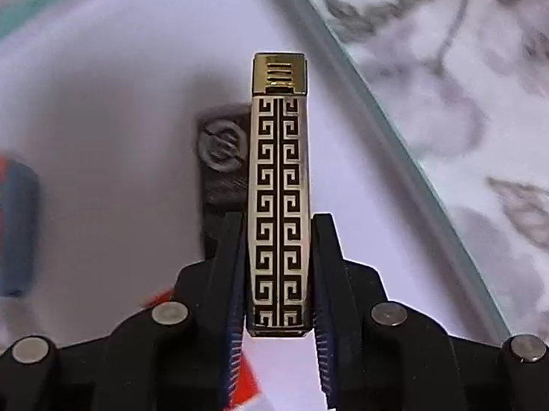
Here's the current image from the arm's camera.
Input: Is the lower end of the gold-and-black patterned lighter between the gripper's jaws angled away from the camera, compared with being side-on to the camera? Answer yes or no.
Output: No
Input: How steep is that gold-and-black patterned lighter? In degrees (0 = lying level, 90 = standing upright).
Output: 6 degrees
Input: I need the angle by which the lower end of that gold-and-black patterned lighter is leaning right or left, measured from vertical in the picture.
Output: 1 degree right
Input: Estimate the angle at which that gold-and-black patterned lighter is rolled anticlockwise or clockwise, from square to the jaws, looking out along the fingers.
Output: 1 degree anticlockwise
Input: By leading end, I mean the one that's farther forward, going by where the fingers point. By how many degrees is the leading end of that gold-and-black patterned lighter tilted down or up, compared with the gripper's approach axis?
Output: 46 degrees up
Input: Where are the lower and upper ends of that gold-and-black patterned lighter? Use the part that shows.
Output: (280, 336) and (277, 52)
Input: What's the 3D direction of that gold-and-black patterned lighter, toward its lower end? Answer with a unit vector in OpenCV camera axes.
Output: x=0.01, y=0.96, z=-0.29
